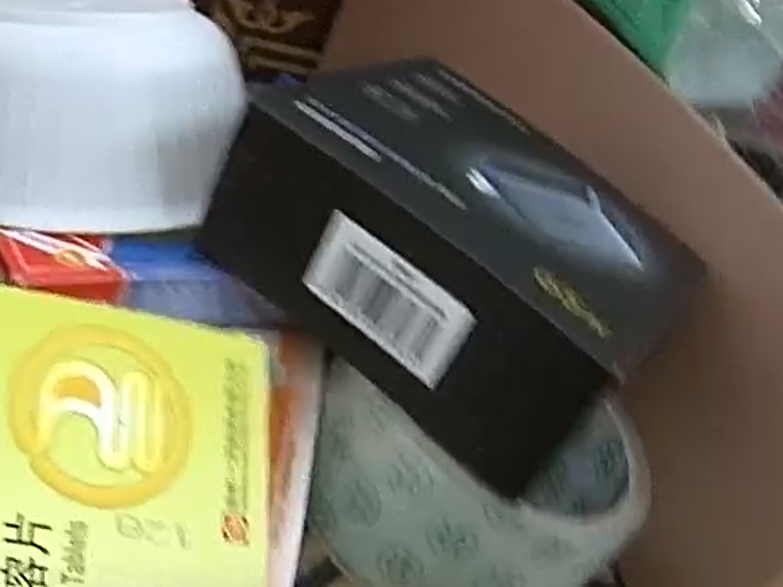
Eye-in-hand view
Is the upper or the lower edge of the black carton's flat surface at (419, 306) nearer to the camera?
upper
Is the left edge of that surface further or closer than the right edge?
further
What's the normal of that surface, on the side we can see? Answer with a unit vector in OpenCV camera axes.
(-0.45, 0.26, -0.85)
